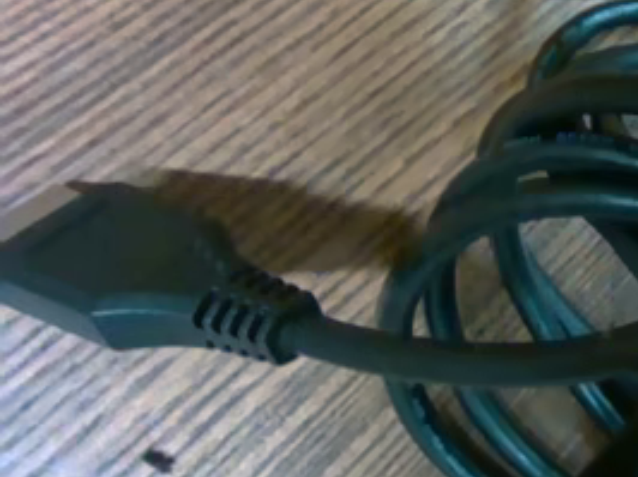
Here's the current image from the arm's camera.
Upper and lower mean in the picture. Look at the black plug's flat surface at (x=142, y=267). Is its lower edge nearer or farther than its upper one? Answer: Nearer
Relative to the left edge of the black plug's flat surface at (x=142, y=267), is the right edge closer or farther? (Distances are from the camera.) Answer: Closer
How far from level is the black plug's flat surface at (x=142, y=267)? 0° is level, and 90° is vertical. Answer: 37°
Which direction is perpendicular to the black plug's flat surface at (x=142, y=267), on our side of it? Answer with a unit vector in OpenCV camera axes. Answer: x=-0.34, y=-0.54, z=-0.77
